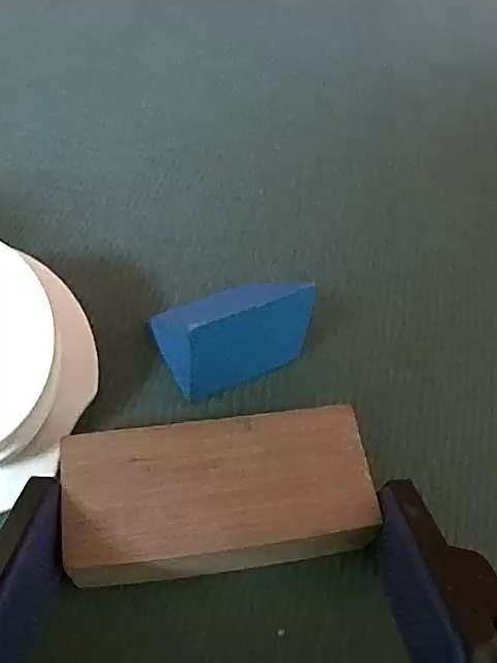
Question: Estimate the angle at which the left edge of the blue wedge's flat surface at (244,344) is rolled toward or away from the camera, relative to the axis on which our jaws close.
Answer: 22° toward

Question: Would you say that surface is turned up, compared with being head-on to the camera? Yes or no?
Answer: no

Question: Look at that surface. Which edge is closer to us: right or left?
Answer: left

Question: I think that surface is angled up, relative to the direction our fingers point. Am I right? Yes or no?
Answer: no

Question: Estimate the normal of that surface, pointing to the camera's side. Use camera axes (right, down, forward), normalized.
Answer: [0.41, 0.69, -0.60]

